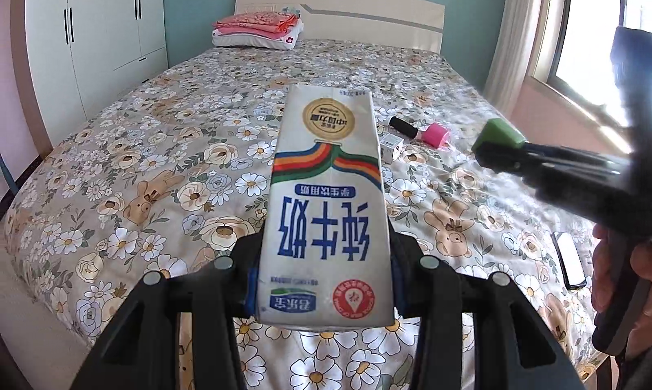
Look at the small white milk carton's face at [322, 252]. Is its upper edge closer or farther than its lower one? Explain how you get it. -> Normal (right, down, forward): [0.09, -0.52, -0.85]
Result: Farther
